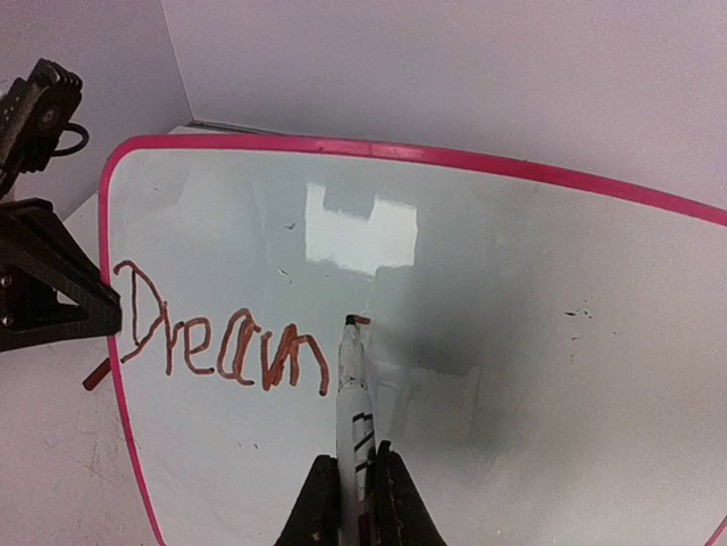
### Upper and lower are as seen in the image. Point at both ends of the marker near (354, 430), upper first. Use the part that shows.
(352, 315) and (357, 545)

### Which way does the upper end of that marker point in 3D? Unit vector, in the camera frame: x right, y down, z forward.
[-0.04, -0.48, 0.88]

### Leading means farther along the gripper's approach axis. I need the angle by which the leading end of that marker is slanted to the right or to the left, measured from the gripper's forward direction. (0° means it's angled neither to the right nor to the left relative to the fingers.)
1 degree left

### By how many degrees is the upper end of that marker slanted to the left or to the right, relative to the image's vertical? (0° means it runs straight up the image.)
1 degree left

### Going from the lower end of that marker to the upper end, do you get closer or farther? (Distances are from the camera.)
Farther

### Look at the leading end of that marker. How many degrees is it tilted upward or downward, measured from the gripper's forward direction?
3 degrees up

